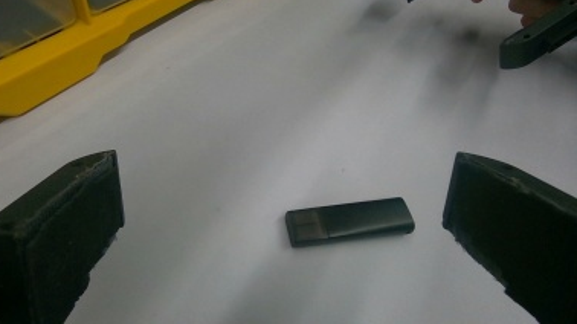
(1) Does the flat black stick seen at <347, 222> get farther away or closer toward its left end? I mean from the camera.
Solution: closer
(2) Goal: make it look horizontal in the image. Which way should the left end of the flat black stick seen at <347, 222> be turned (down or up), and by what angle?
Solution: turn it up by 10°
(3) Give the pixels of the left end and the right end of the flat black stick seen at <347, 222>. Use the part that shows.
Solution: <287, 232> and <411, 211>
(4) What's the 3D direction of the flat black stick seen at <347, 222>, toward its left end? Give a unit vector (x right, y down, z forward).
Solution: [-0.95, 0.12, -0.29]
